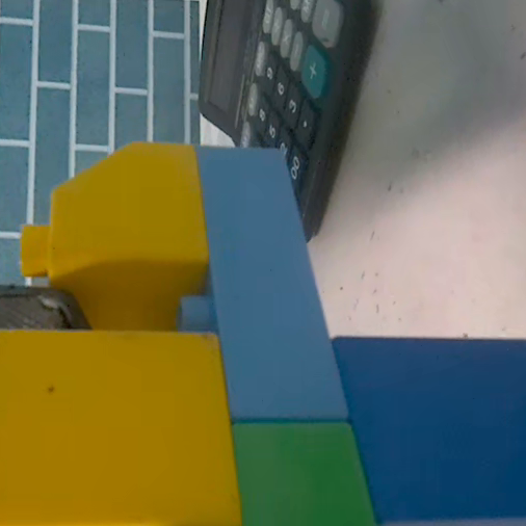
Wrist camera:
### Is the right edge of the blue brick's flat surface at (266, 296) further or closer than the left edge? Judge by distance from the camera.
further

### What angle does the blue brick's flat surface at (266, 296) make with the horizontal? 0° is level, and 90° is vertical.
86 degrees

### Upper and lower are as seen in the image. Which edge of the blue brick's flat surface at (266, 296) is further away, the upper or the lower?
upper

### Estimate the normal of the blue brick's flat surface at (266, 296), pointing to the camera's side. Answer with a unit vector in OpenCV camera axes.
(0.17, -0.66, -0.73)

